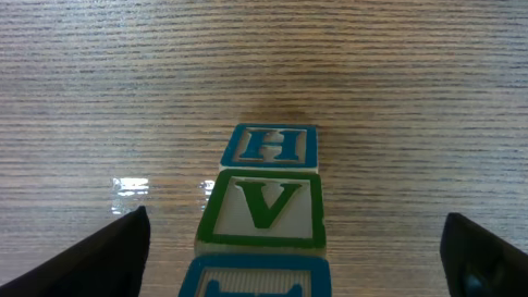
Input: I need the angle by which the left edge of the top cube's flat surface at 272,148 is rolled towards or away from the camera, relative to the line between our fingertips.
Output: Towards by 1 degree
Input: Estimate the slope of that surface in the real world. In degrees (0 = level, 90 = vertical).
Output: 89 degrees
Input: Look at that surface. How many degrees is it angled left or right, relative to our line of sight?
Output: 0 degrees
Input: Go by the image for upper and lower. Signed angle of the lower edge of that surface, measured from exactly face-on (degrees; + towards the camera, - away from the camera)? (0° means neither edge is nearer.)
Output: 61
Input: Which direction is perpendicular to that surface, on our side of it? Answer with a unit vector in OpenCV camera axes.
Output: (-0.01, -0.88, -0.48)
